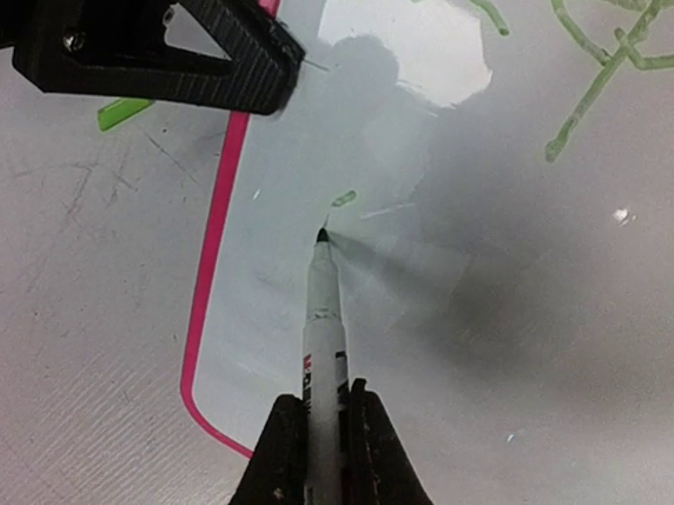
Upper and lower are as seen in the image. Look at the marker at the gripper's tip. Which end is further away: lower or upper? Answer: upper
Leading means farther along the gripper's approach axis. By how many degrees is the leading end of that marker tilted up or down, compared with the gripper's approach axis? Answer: 3° up
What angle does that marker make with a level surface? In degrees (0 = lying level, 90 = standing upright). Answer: 31°
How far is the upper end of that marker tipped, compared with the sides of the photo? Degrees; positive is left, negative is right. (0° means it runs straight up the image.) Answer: 2
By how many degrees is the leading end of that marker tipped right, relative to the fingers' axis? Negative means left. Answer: -1
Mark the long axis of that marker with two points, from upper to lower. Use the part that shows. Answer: column 321, row 228 and column 330, row 504
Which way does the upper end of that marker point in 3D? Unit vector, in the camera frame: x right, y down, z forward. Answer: (-0.05, -0.62, 0.78)
